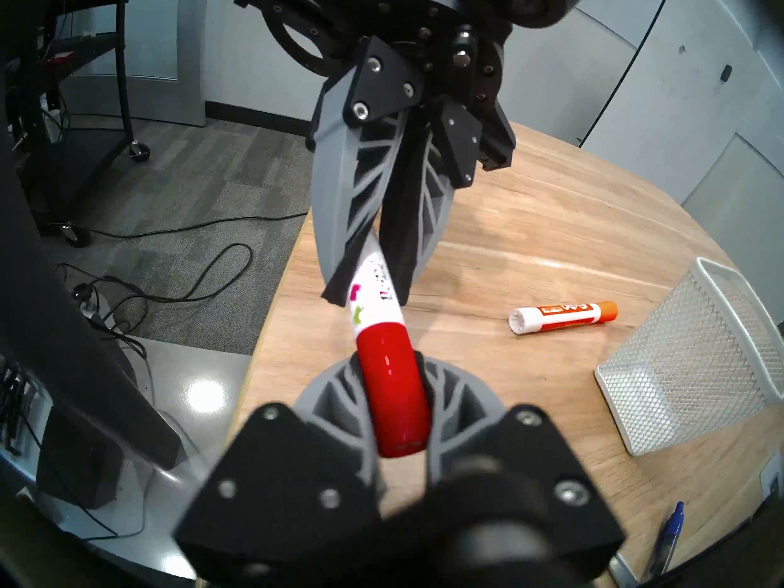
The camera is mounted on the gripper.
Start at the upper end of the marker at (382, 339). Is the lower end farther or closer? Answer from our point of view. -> closer
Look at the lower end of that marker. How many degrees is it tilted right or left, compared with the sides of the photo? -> right by 12°
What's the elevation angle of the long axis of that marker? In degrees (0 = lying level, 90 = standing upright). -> 10°
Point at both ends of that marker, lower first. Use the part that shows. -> (407, 454) and (360, 233)
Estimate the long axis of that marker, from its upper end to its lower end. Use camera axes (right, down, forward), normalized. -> [0.21, 0.88, -0.42]
